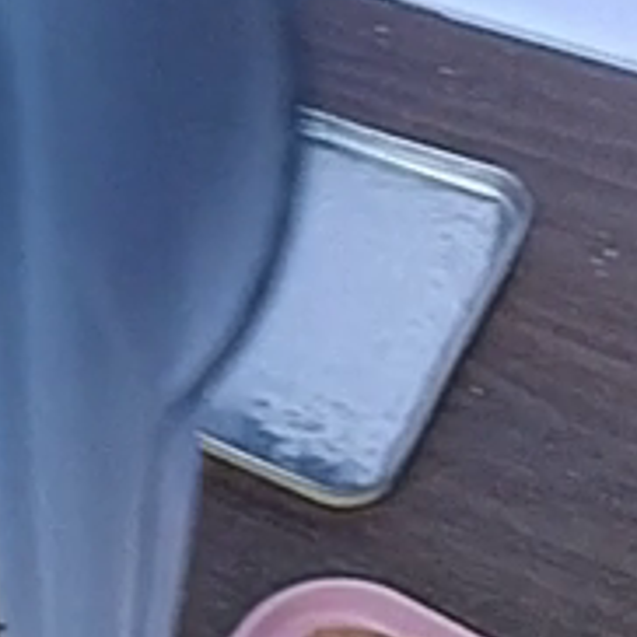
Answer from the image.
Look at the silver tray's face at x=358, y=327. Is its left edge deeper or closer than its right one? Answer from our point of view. closer
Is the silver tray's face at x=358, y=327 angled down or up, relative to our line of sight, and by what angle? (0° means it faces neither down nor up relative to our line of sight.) 44° up
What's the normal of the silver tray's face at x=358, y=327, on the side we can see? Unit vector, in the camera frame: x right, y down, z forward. [0.09, -0.69, -0.72]
